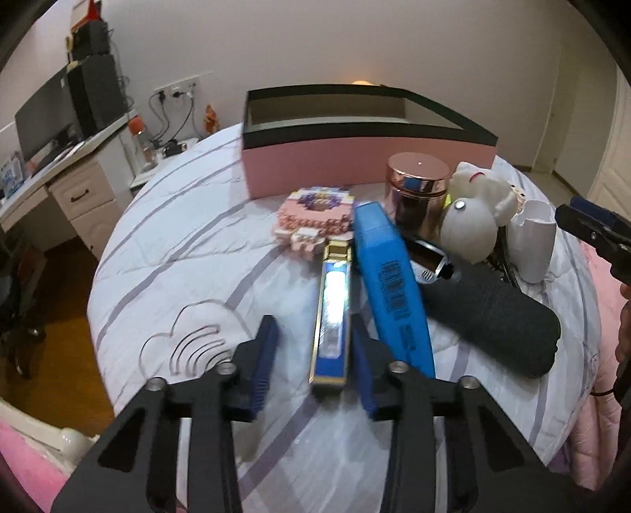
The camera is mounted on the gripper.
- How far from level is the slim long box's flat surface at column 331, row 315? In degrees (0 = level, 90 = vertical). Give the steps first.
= Normal (right, down, forward): x=-0.09, y=-0.64, z=-0.77
Up: x=0.00, y=-0.67, z=-0.74
Result: 5 degrees.
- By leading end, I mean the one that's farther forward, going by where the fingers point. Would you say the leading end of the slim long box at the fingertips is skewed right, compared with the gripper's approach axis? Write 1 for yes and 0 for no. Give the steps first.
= Ends: upper column 339, row 238; lower column 327, row 391
Axis, lower to upper (right, down, forward): x=0.10, y=-0.77, z=0.63
Fingers: x=-0.03, y=-0.25, z=0.97
Result: 1
